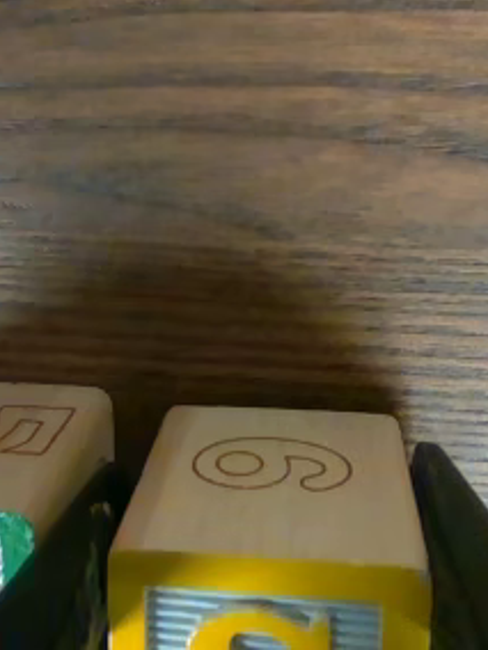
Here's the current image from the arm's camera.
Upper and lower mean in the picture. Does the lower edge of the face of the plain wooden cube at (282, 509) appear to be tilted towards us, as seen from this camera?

Yes.

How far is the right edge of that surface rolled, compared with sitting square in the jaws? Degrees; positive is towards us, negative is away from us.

0

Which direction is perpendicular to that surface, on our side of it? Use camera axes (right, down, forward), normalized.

(0.00, -0.91, -0.41)

